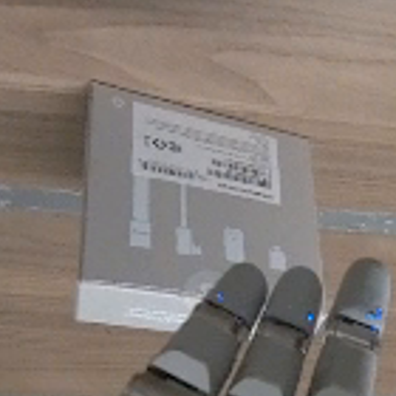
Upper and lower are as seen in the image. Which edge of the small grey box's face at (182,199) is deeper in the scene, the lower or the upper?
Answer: the upper edge
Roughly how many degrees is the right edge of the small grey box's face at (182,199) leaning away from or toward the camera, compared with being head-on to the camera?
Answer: 14° away from the camera
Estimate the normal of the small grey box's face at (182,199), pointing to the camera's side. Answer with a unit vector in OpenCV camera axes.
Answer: (0.21, -0.63, -0.75)
